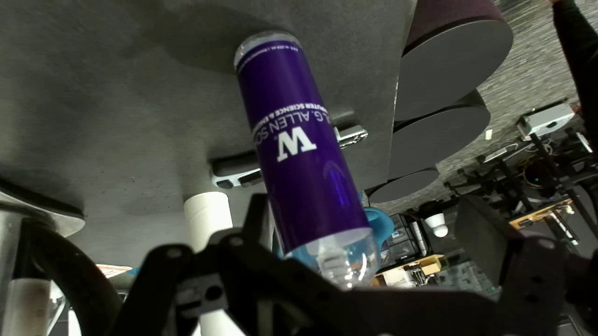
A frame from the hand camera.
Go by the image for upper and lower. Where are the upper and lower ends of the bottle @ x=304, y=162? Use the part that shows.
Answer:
x=262, y=32 and x=345, y=291
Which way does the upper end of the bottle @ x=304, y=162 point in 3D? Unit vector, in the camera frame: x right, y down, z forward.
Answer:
[-0.28, -0.89, 0.37]
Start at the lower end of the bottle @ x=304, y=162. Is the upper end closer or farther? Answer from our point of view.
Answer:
Farther.
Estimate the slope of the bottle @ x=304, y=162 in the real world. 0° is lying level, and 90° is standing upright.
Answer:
88°.
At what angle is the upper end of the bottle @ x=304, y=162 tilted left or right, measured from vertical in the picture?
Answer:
Left by 18°.
